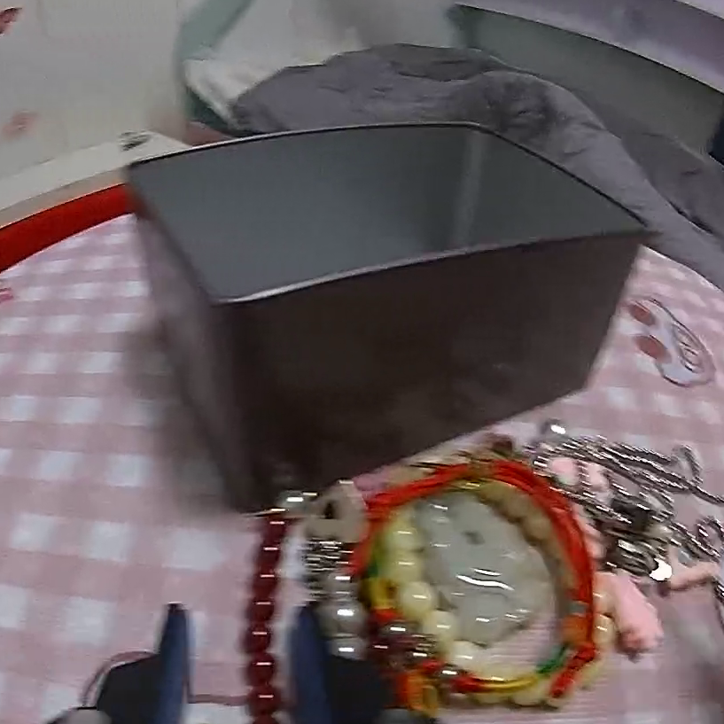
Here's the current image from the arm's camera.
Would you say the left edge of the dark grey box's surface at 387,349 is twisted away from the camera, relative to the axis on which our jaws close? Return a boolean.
False
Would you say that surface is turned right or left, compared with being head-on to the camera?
Right.
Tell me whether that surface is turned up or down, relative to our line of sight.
Down.
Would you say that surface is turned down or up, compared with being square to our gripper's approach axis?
Down.
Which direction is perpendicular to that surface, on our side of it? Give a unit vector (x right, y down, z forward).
x=0.48, y=0.59, z=-0.64
